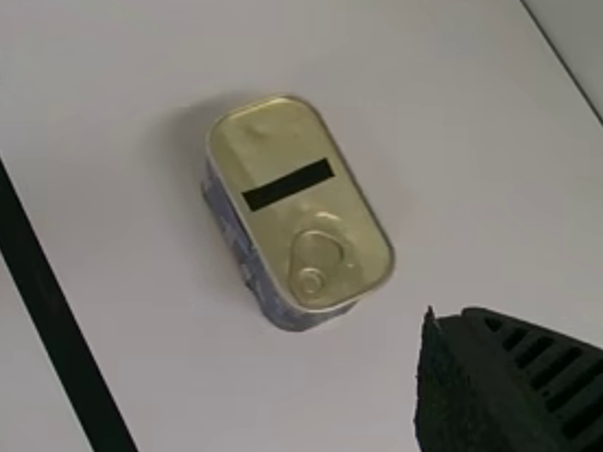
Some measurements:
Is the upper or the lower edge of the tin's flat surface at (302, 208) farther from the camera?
the upper edge
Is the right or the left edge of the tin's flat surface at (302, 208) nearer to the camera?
the left edge
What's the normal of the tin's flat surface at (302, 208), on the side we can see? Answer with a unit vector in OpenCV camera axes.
[0.19, -0.34, -0.92]
